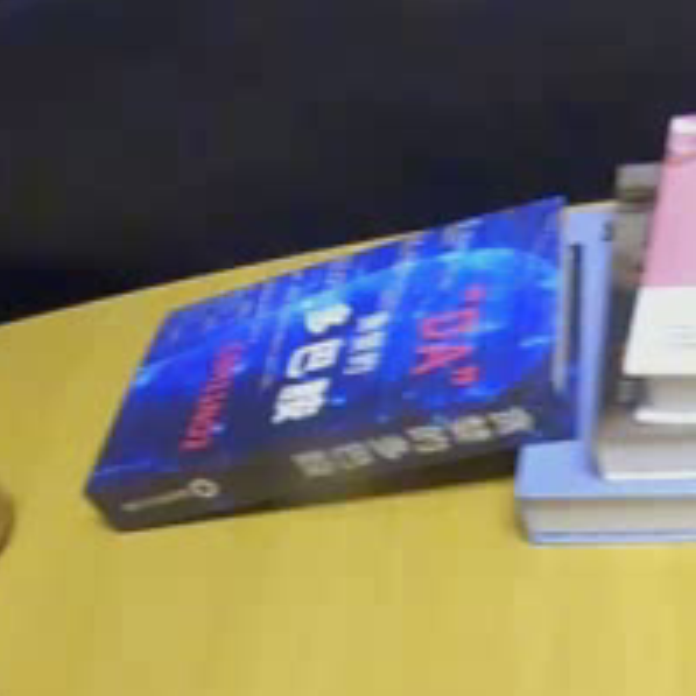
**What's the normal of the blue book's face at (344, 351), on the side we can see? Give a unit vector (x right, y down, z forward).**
(-0.45, -0.74, -0.51)

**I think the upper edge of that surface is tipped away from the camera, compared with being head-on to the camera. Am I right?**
Yep

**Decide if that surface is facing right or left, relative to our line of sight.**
Left

